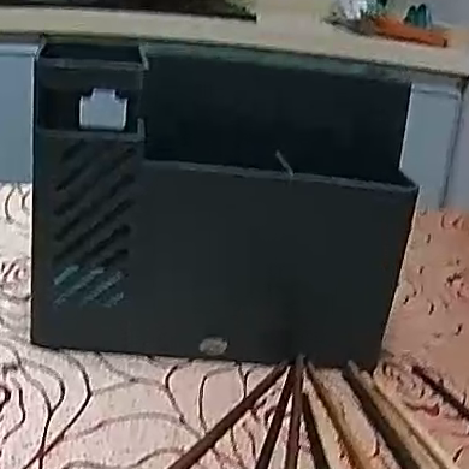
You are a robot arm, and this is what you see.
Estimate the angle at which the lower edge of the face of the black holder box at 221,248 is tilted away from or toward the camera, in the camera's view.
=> 25° away
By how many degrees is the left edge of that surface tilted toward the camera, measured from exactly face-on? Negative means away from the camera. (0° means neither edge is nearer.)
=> 7
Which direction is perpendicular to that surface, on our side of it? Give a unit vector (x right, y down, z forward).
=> x=0.13, y=0.40, z=-0.91
